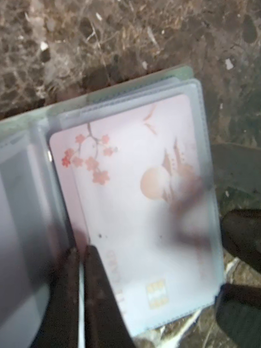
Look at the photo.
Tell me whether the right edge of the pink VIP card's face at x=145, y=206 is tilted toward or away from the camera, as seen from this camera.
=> away
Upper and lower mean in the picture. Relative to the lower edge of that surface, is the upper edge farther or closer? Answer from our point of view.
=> closer
